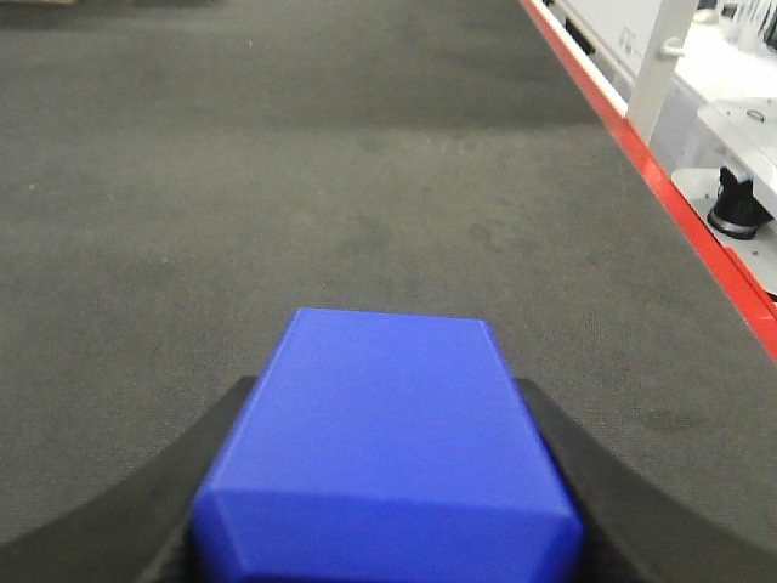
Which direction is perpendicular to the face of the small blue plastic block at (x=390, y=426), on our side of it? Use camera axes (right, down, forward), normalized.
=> [0.07, -0.92, -0.38]
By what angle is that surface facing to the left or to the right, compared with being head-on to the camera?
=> 7° to the right
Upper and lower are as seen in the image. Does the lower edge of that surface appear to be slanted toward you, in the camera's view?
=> yes
